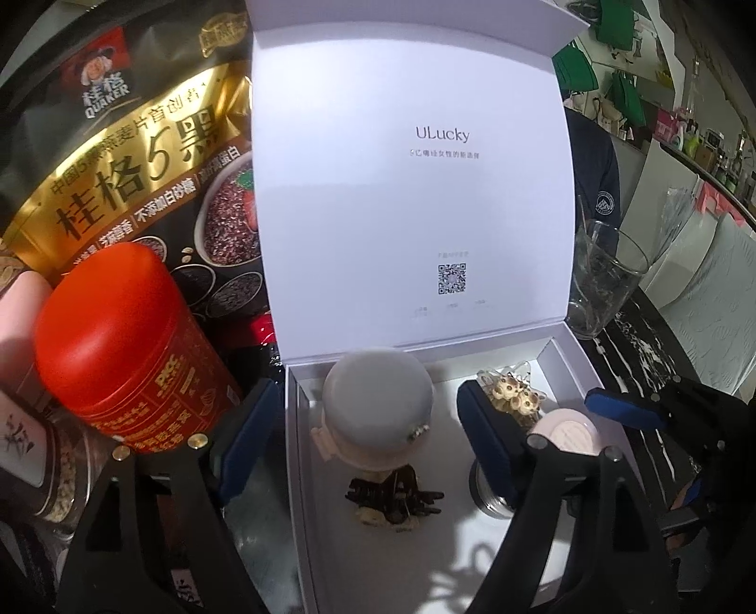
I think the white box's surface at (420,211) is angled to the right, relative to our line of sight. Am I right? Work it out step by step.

Normal (right, down, forward): (0.16, 0.31, -0.94)
Result: yes

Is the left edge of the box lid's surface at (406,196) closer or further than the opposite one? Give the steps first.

Normal (right, down, forward): (0.16, 0.31, -0.94)
Result: closer

